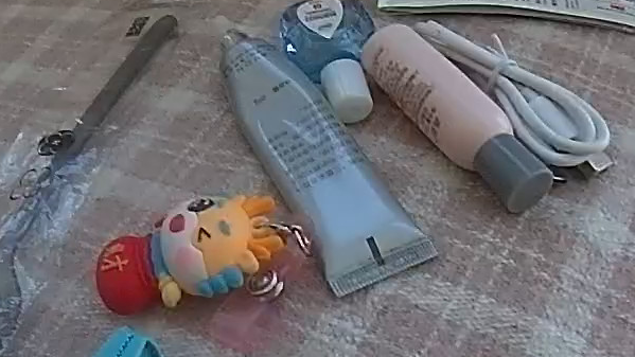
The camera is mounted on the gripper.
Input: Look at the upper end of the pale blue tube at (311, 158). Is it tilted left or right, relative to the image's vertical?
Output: Left.
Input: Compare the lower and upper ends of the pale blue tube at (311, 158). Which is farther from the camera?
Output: Upper.
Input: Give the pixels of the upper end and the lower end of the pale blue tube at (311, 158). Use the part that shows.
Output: (231, 33) and (389, 286)
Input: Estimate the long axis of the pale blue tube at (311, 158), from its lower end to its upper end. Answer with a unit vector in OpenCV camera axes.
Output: [-0.42, -0.69, 0.60]
